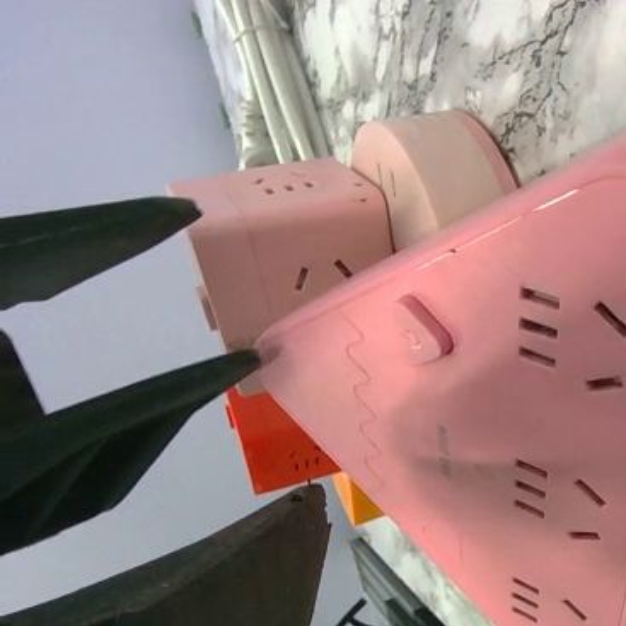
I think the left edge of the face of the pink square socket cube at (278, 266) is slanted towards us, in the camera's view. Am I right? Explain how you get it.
Normal (right, down, forward): (0.23, 0.19, -0.95)
Result: yes

